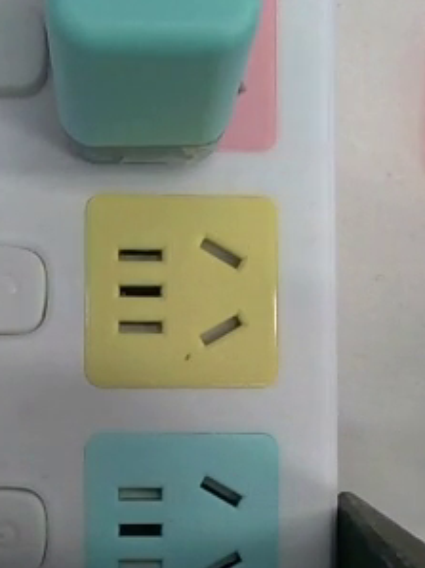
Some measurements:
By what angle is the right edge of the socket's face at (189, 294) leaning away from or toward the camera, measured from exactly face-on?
4 deg away from the camera
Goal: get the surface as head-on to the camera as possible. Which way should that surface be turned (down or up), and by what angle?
turn it 8 deg down
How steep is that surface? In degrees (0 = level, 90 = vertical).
32 deg
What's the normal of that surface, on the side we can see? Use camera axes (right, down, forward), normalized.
(0.09, -0.15, -0.98)
